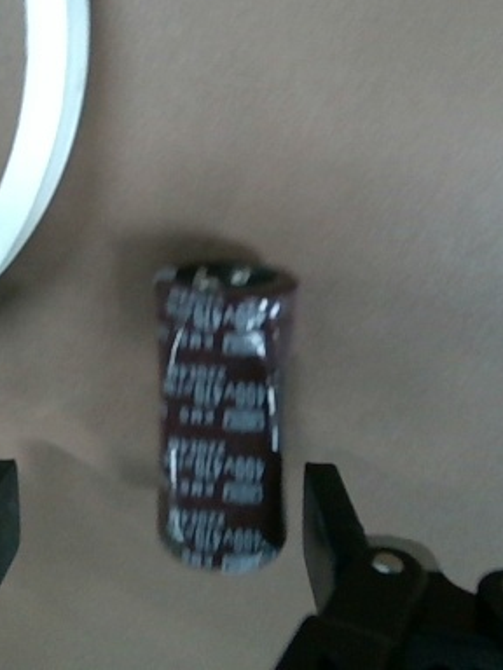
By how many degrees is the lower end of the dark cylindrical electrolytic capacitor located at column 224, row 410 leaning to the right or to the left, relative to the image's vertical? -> left by 1 degree
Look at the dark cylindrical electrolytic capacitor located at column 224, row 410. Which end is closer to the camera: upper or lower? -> upper
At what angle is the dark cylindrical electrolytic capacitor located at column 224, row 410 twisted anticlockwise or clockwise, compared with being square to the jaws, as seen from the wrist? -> clockwise by 2 degrees
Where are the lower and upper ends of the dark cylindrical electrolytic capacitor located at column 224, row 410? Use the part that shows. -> column 220, row 572 and column 227, row 262
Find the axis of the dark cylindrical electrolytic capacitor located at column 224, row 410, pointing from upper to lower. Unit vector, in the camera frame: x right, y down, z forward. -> (-0.03, 0.95, 0.31)
